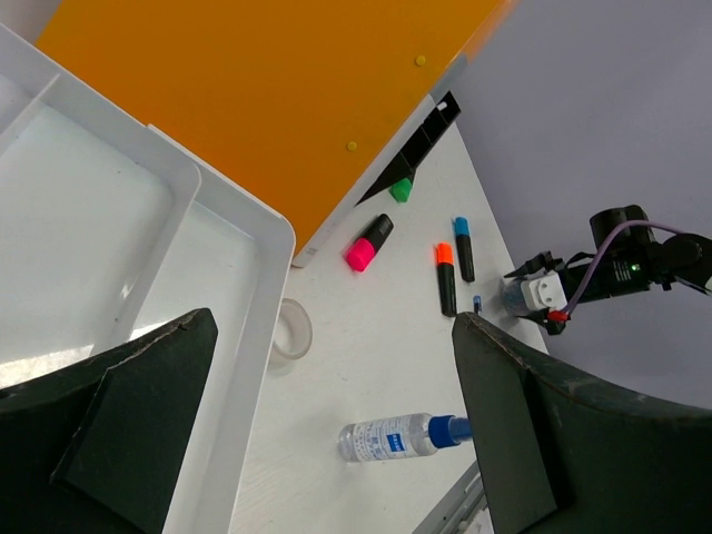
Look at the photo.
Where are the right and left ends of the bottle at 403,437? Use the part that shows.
470,428 and 338,446

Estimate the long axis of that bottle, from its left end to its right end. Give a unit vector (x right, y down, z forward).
x=0.77, y=-0.33, z=-0.55

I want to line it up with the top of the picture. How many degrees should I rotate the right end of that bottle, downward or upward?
turn it 7° down

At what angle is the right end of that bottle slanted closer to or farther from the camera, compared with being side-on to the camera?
34° closer

